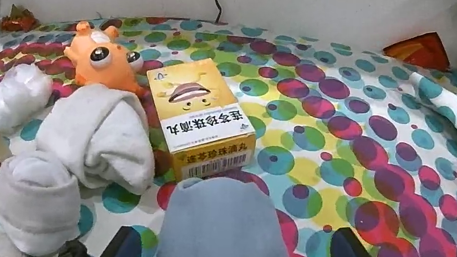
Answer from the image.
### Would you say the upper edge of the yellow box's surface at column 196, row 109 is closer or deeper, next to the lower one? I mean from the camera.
Deeper.

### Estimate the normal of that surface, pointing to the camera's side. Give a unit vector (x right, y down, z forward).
x=0.04, y=-0.71, z=-0.71

